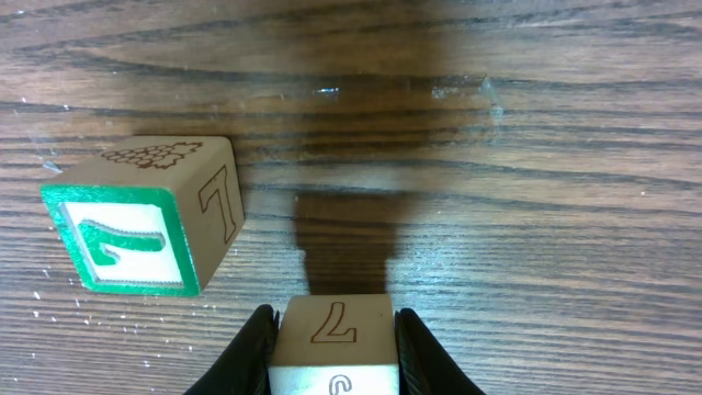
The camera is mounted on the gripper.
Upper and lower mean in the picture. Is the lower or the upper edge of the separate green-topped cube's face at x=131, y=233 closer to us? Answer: Upper
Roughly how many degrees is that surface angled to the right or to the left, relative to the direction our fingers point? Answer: Left by 4°
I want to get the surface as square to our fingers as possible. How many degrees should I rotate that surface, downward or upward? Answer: Turn it up by 4°
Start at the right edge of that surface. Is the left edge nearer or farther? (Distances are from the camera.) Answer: Farther
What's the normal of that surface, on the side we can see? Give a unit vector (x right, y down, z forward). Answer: x=-0.08, y=0.48, z=-0.87
